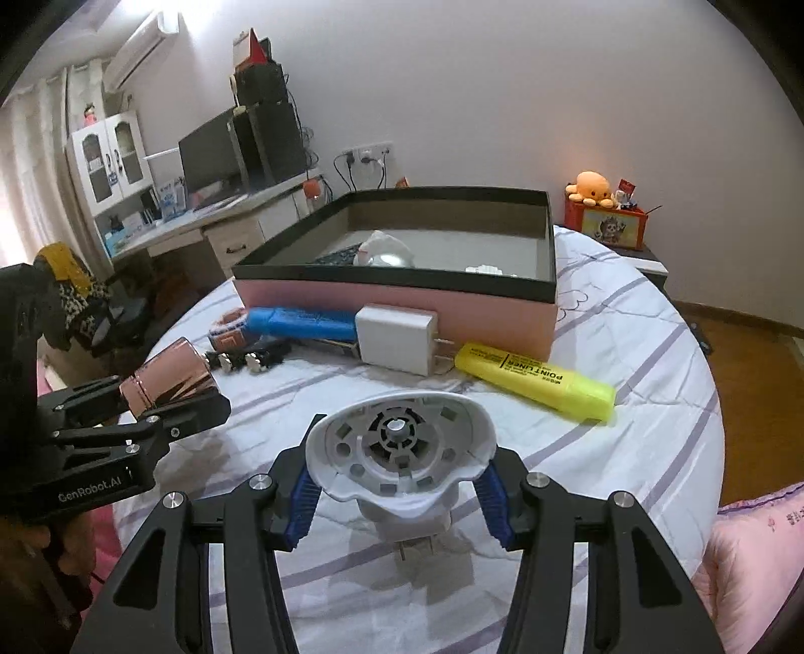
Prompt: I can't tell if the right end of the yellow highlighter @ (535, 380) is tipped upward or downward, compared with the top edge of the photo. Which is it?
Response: down

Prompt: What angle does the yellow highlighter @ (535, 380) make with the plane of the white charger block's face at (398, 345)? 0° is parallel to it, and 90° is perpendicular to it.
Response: 15 degrees

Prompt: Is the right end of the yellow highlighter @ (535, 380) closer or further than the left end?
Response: closer

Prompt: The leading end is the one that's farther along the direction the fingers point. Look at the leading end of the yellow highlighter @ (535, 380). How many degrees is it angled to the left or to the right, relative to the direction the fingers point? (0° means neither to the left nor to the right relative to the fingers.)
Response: left by 51 degrees

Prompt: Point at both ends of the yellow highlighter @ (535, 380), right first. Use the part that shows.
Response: (613, 409) and (456, 351)

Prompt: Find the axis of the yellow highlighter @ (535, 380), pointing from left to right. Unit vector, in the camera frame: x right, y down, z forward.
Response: [0.78, 0.26, -0.57]

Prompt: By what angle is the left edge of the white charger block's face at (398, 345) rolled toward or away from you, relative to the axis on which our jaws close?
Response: away by 25 degrees

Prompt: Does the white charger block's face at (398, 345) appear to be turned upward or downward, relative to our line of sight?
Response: down

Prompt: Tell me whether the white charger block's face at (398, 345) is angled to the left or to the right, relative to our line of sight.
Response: left

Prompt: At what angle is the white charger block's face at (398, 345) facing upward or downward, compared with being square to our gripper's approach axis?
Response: down by 17 degrees

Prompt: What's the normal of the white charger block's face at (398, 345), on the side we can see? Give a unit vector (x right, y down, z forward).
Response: [-0.40, 0.43, -0.81]

